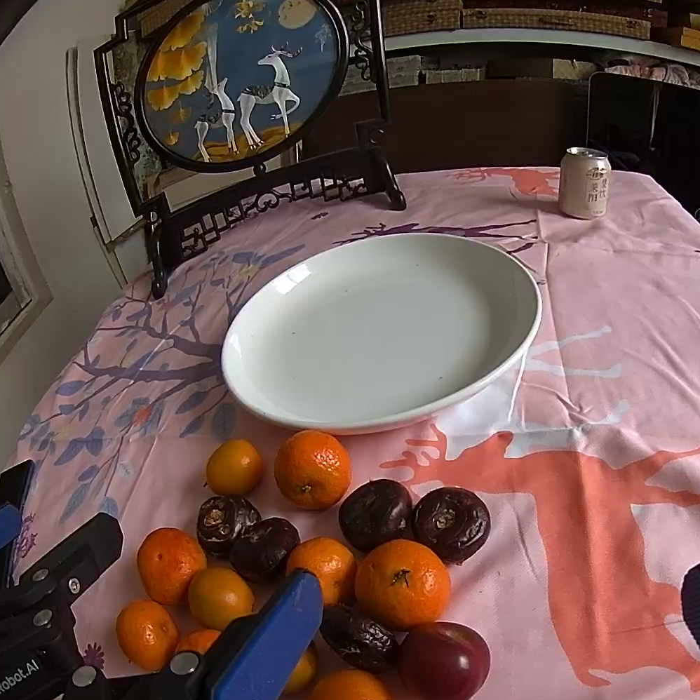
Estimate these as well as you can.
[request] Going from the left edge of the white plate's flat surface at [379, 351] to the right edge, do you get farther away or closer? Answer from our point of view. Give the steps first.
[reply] Normal (right, down, forward): x=-0.23, y=-0.76, z=-0.60
Result: closer
